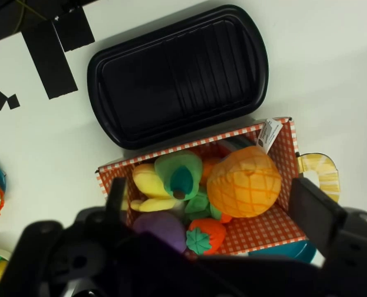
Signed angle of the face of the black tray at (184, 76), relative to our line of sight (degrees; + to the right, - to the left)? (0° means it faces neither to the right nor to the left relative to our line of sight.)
4
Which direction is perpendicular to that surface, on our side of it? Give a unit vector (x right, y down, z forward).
(0.07, 0.33, -0.94)
